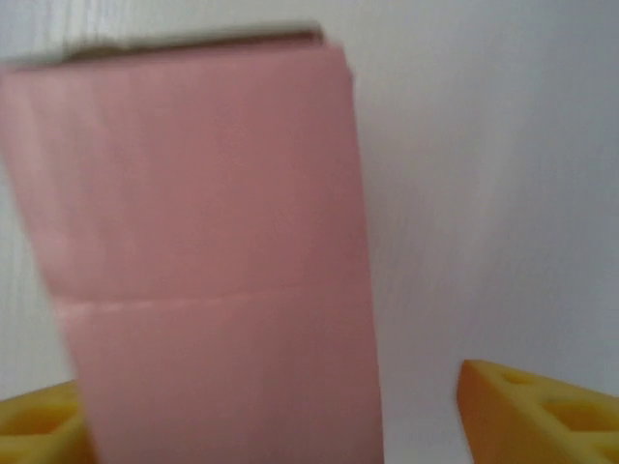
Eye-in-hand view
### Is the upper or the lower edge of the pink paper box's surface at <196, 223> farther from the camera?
lower

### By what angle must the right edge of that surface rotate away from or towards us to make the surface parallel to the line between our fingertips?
turn it towards us by 5 degrees

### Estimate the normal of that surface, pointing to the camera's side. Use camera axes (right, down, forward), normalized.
x=0.07, y=0.24, z=-0.97

